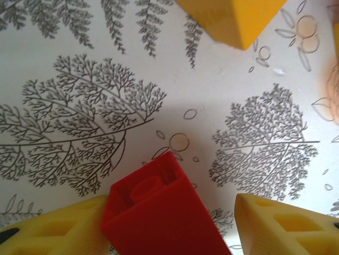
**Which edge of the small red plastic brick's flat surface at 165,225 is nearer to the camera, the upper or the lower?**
upper

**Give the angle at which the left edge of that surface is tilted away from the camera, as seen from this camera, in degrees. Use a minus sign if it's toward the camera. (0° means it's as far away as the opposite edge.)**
-6

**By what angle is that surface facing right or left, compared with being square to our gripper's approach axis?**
7 degrees right

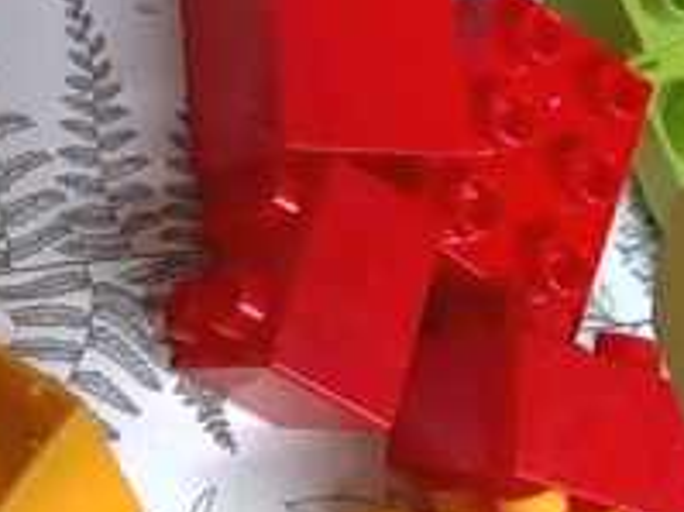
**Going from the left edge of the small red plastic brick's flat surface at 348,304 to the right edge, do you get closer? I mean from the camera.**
no

